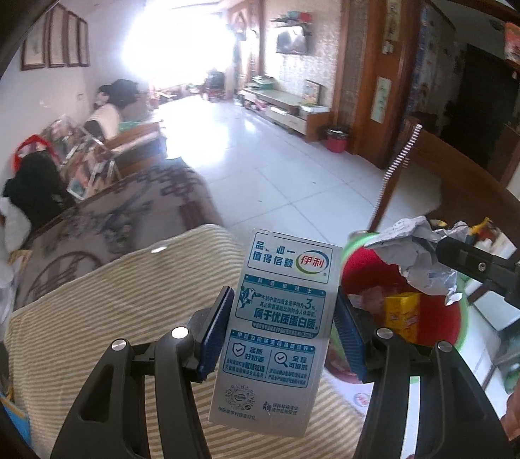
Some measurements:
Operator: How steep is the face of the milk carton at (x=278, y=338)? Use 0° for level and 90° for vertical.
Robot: 23°
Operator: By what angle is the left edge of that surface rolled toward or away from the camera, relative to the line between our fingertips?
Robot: 4° toward the camera
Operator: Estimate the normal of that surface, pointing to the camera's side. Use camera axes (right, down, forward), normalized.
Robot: [-0.02, -0.36, -0.93]
